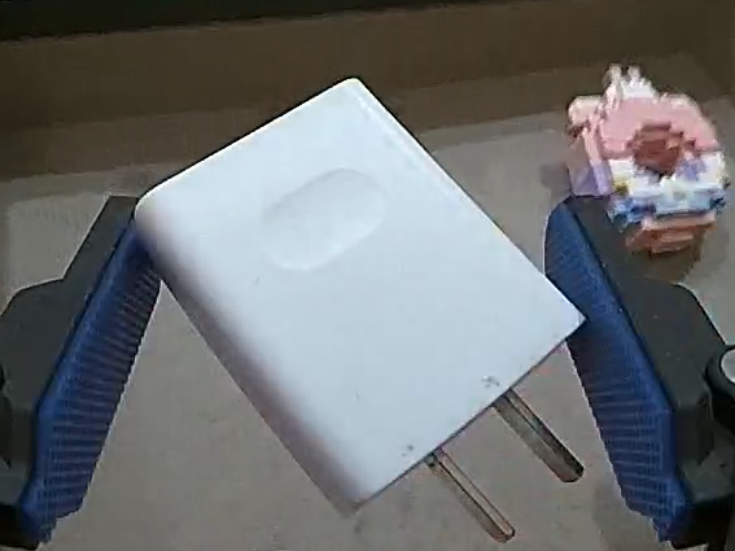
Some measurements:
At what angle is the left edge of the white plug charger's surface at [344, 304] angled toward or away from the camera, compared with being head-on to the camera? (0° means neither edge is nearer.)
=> 5 deg toward the camera
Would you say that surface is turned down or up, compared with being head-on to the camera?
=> up
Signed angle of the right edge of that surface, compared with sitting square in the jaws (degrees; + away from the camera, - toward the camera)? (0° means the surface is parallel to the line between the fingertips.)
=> 4
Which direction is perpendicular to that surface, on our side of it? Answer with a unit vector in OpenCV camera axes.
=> [0.11, -0.42, -0.90]
